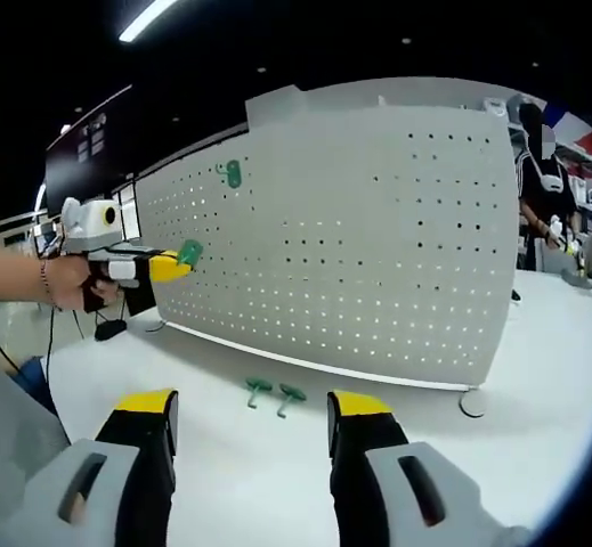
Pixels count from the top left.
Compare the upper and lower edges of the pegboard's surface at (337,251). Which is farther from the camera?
lower
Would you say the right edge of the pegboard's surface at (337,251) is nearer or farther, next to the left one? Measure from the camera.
nearer
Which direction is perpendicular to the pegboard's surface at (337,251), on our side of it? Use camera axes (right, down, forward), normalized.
x=-0.42, y=0.27, z=-0.87
